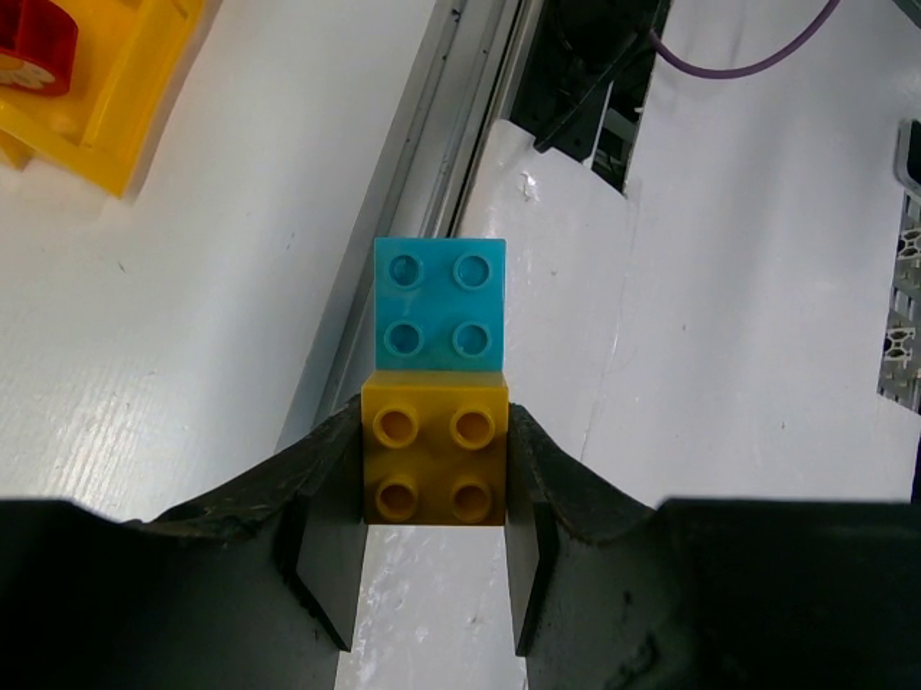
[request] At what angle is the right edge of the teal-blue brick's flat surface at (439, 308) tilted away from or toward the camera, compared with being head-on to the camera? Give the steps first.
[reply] Normal (right, down, forward): (-0.01, 0.00, -1.00)
Result: 3 degrees toward
